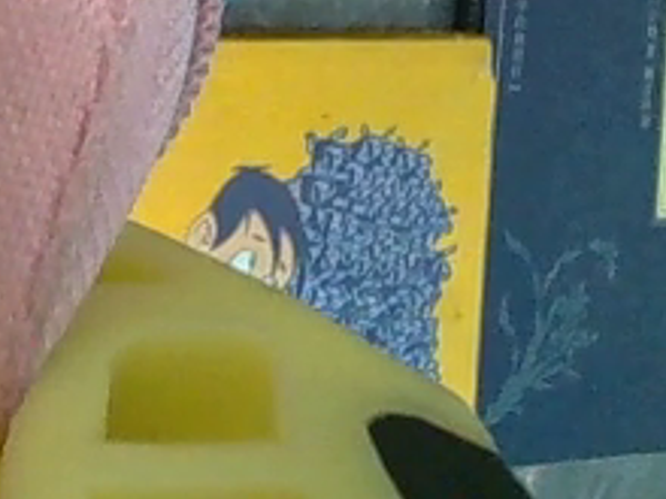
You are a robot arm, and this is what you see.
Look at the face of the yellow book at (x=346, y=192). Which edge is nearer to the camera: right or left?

left

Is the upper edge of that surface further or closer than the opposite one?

closer

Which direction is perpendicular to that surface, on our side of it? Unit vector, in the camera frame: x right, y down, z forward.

[0.75, 0.23, -0.62]

